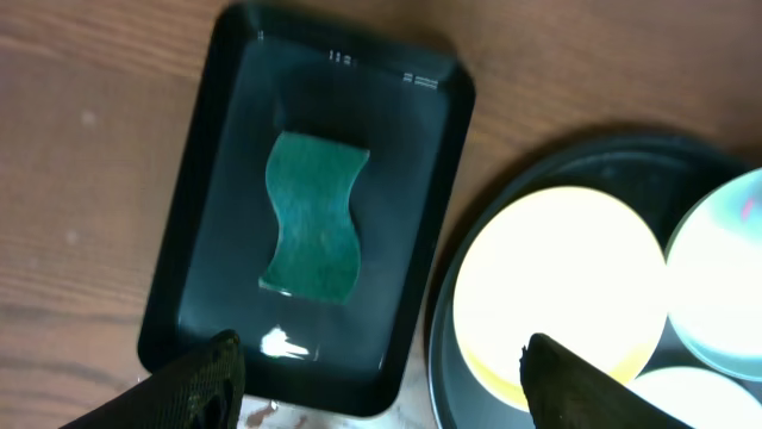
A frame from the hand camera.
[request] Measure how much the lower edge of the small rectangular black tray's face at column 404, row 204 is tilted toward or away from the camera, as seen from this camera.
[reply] away from the camera by 1 degree
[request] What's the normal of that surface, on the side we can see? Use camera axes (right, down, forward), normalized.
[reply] (0.10, 0.05, -0.99)
